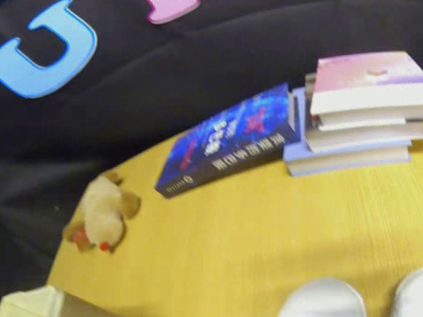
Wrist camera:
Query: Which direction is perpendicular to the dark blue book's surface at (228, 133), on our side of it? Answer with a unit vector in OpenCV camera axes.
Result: [-0.65, -0.65, -0.41]
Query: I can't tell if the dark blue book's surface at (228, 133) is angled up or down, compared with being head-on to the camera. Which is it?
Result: Up.
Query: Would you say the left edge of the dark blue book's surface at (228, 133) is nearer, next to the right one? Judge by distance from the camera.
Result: No.
